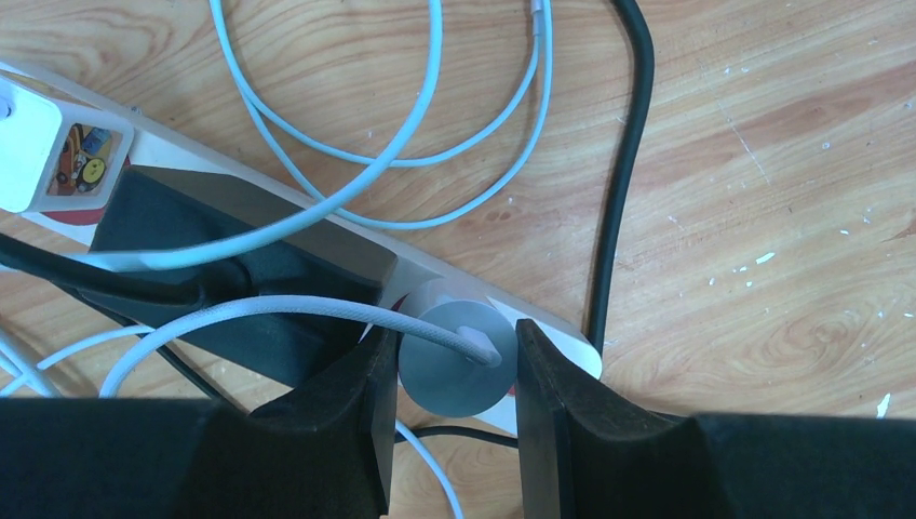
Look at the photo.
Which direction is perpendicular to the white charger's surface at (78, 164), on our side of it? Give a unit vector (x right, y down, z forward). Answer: (0.89, 0.44, 0.13)
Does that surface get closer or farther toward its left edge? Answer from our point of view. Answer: closer
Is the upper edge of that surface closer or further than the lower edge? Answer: closer
